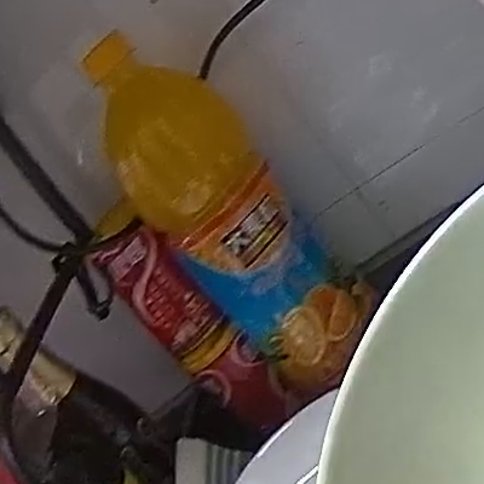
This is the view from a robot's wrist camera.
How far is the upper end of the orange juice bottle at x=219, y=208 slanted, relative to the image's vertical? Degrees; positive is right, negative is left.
-37
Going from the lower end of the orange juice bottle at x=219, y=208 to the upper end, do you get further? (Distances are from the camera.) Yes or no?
No
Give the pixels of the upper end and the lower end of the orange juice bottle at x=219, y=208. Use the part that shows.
x=101, y=40 and x=351, y=367
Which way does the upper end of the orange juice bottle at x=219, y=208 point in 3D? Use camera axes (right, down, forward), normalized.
(-0.65, -0.74, -0.18)
